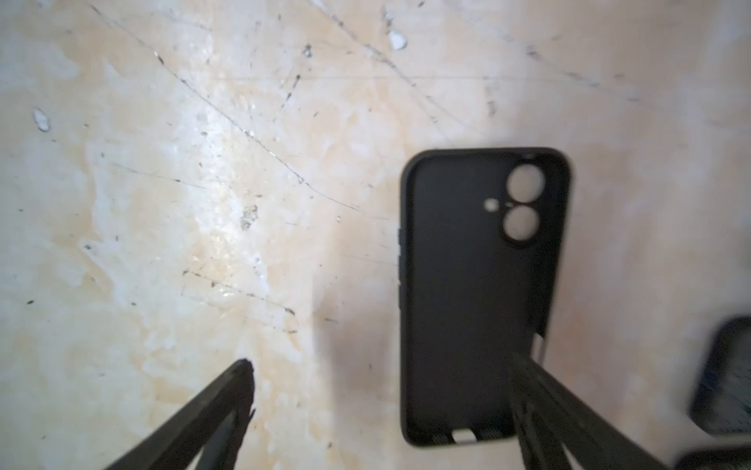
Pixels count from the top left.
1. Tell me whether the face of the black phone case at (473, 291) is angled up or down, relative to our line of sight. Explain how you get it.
Normal (right, down, forward): (0.04, 0.28, -0.96)
Result: down
